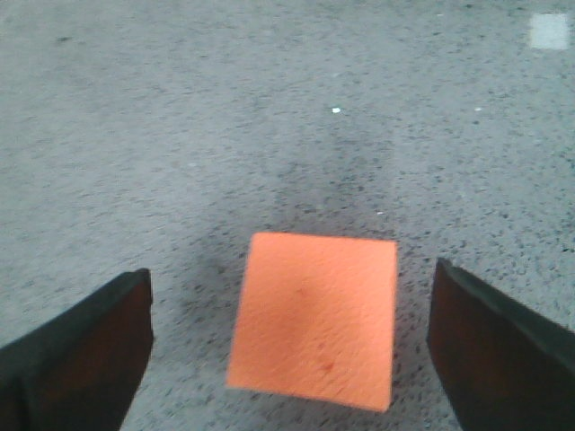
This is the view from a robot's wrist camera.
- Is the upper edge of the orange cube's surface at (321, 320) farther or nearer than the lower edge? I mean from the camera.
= farther
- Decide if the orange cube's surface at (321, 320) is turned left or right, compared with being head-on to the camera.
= left
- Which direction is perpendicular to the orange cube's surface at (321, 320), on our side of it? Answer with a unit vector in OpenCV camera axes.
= x=-0.24, y=-0.36, z=-0.90
